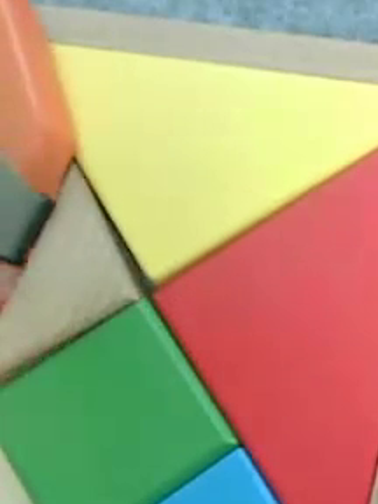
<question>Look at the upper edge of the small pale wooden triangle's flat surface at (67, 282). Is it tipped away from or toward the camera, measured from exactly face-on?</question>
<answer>away</answer>
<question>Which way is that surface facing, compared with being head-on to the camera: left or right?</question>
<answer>left</answer>
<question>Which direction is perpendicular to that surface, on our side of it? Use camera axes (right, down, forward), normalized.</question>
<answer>[-0.46, -0.39, -0.80]</answer>
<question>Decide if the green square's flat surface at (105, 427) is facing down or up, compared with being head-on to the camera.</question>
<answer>up</answer>
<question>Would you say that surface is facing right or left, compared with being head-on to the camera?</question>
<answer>left</answer>
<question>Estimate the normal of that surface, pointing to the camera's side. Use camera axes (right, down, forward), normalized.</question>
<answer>[-0.44, -0.39, -0.81]</answer>
